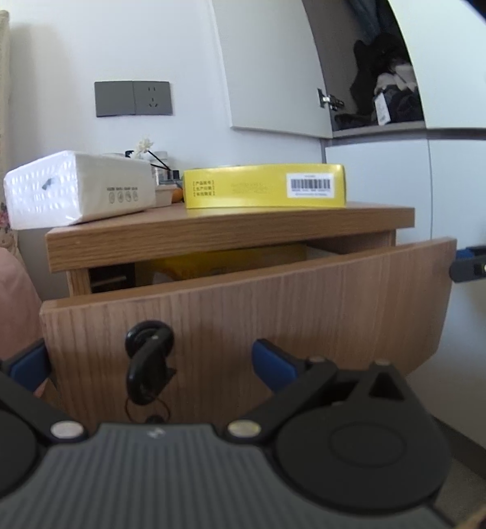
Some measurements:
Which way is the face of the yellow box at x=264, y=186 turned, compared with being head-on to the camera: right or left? Left
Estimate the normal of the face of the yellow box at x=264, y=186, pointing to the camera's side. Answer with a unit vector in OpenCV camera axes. (-0.24, 0.22, -0.94)
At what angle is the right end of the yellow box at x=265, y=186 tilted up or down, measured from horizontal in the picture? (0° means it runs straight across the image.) 0°
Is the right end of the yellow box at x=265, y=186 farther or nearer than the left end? Nearer
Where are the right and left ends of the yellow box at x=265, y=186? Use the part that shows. x=345, y=187 and x=183, y=189
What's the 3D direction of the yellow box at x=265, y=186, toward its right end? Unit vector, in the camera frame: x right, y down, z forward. (0.97, 0.06, -0.24)
